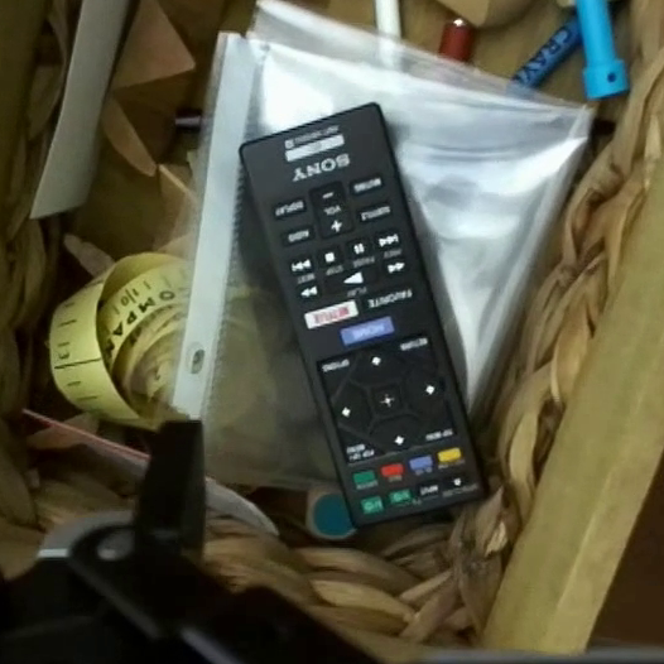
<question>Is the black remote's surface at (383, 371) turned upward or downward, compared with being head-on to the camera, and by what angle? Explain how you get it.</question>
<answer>Normal (right, down, forward): [-0.02, 0.19, -0.98]
Result: down by 14 degrees</answer>
